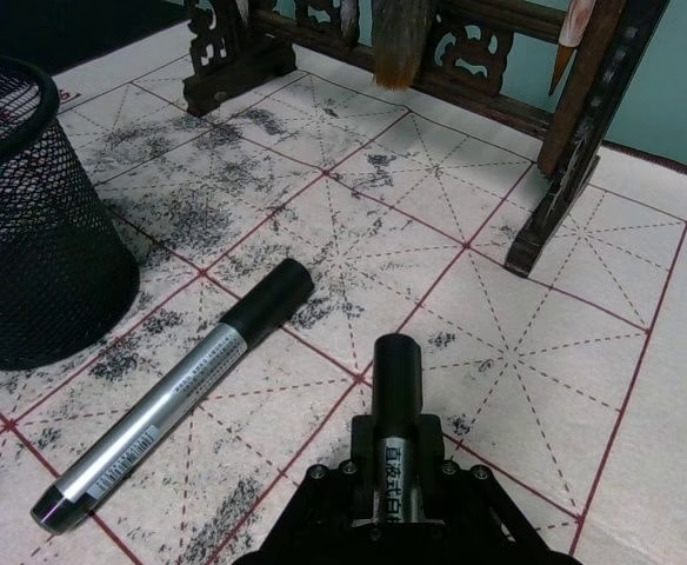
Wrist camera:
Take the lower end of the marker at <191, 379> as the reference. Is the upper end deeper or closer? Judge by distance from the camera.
Deeper
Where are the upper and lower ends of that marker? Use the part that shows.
<303, 267> and <43, 527>
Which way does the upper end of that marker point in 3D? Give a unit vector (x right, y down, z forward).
[0.58, -0.64, 0.50]
